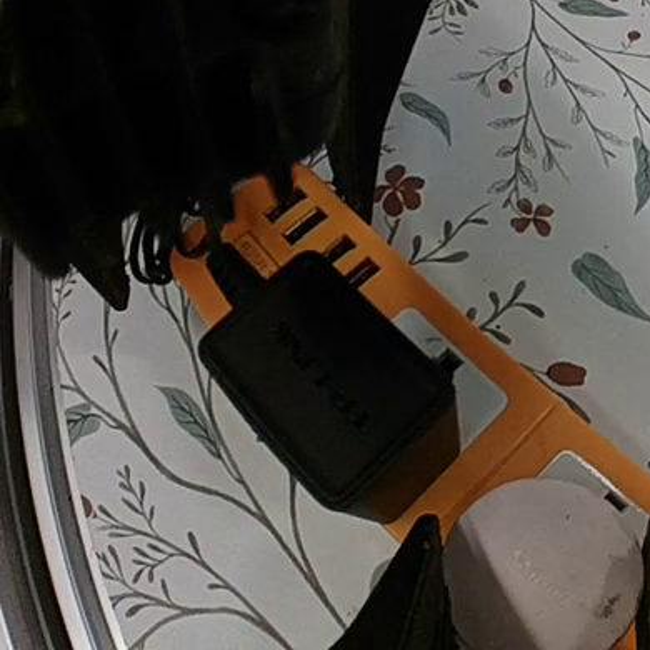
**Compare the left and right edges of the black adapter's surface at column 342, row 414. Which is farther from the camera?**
The left edge

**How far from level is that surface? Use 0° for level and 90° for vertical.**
1 degree

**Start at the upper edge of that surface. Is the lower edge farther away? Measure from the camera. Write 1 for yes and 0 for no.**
0

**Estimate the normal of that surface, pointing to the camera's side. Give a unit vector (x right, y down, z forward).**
x=-0.21, y=-0.37, z=-0.90

